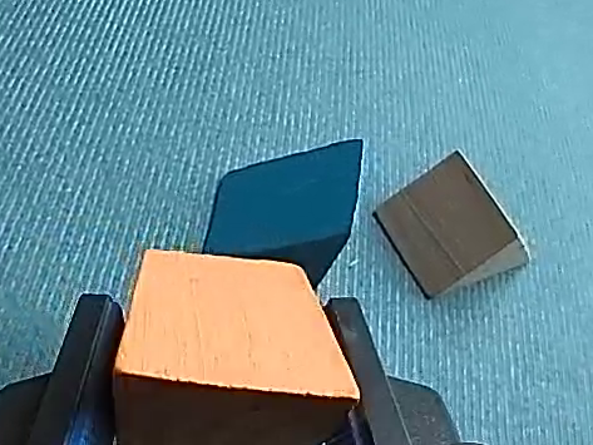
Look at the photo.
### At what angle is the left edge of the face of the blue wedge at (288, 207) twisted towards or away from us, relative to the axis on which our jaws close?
32 degrees away

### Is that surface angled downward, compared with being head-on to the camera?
no

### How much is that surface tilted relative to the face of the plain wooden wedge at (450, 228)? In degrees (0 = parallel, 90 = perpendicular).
29 degrees

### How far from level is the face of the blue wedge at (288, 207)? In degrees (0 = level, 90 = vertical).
45 degrees

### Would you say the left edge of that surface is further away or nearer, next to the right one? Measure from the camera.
further away

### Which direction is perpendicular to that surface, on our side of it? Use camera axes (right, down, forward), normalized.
[-0.46, -0.62, -0.64]

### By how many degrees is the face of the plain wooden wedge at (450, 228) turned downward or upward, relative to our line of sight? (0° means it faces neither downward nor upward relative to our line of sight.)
11 degrees up

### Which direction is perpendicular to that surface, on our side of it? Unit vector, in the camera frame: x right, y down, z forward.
[-0.39, -0.20, -0.90]

